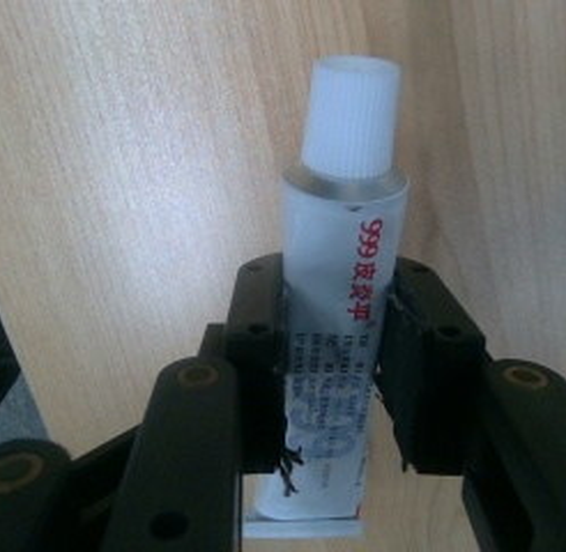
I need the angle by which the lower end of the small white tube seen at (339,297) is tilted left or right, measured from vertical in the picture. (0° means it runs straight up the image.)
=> Left by 4 deg.
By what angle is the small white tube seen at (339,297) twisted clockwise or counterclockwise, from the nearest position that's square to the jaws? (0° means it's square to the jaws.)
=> Clockwise by 1 deg.
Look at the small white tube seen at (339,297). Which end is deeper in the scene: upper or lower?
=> Lower.
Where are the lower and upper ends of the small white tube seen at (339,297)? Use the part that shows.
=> (321,544) and (355,57)
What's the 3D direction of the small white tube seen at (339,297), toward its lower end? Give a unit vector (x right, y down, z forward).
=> [-0.03, 0.94, 0.34]
